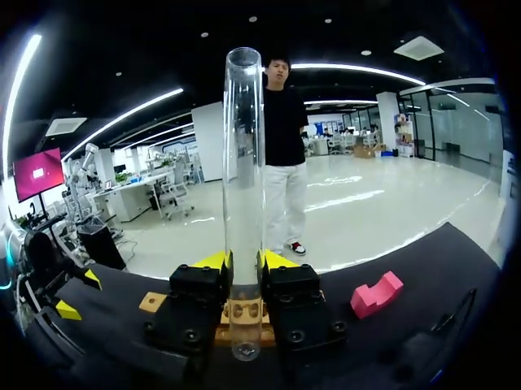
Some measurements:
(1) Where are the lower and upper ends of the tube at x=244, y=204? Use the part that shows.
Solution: x=248, y=360 and x=244, y=47
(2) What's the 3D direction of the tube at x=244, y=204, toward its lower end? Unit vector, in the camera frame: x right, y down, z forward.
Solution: [0.01, 1.00, 0.03]
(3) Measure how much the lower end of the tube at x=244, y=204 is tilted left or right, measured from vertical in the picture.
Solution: Right by 1 deg
